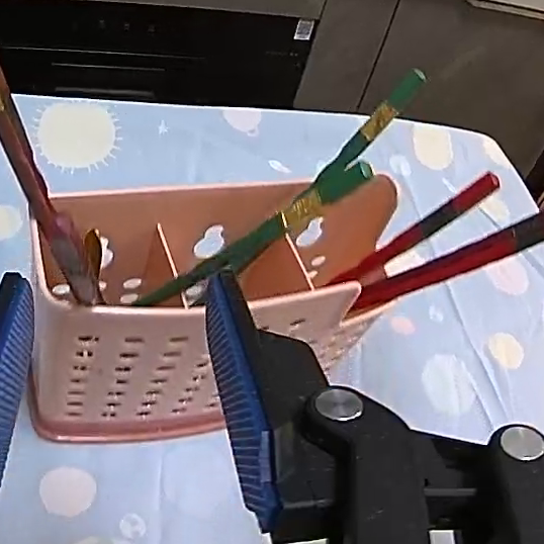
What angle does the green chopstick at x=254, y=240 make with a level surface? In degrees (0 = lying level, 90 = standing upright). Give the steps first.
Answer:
Ends: right x=368, y=164; left x=137, y=311
Axis, left to right (right, down, forward): x=0.70, y=-0.40, z=-0.59
Up: x=0.30, y=-0.59, z=-0.75
Result: 62°
